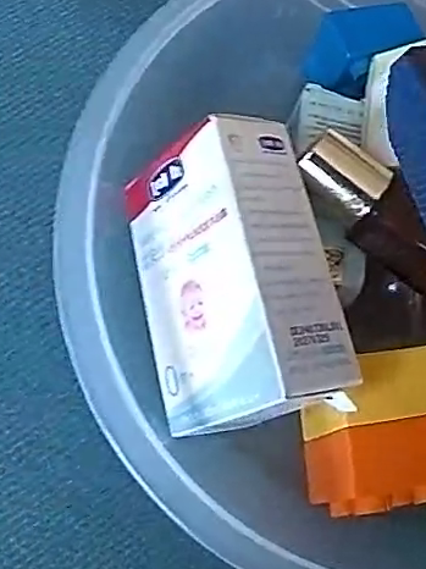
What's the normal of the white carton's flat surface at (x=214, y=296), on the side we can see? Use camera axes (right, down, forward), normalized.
[-0.76, -0.01, -0.65]
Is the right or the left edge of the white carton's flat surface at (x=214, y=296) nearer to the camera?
right
